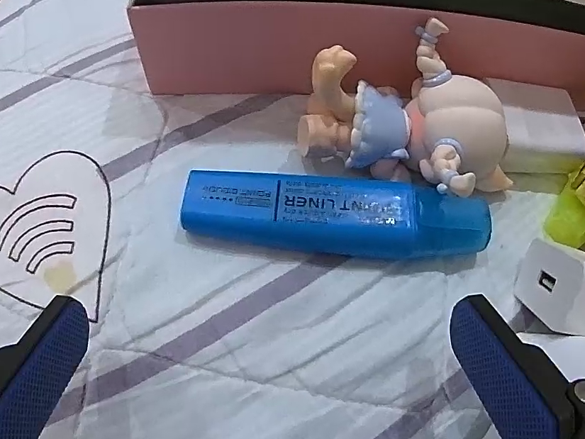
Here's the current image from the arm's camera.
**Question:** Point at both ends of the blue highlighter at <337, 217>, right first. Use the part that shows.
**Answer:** <491, 229> and <181, 202>

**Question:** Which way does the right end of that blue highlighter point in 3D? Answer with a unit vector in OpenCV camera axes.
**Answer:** (1.00, 0.10, 0.00)

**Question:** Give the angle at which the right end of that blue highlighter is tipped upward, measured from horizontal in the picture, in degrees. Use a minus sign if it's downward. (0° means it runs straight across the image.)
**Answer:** -5

